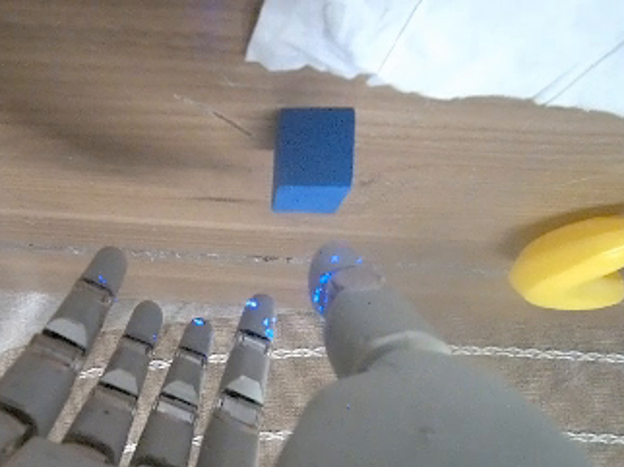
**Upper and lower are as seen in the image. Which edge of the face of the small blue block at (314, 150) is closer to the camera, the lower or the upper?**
Lower.

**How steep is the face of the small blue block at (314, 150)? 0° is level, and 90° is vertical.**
85 degrees.

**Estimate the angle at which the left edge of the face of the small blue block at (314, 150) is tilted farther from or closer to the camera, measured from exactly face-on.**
4 degrees closer.

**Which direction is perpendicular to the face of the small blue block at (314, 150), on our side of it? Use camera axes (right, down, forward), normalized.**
(0.07, -0.36, -0.93)

